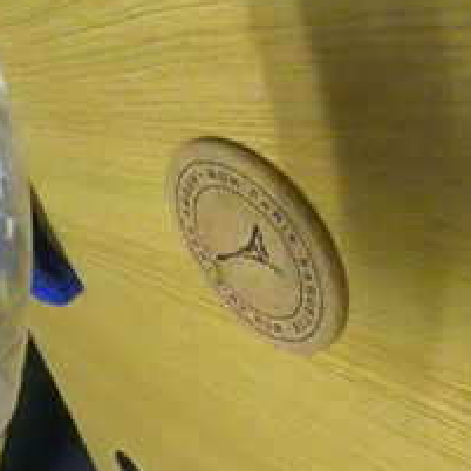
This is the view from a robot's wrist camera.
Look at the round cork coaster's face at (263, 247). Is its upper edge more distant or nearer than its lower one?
nearer
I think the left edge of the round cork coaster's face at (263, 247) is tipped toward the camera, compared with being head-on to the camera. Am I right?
no
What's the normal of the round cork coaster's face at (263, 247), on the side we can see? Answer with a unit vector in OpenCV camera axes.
(-0.73, 0.49, -0.48)
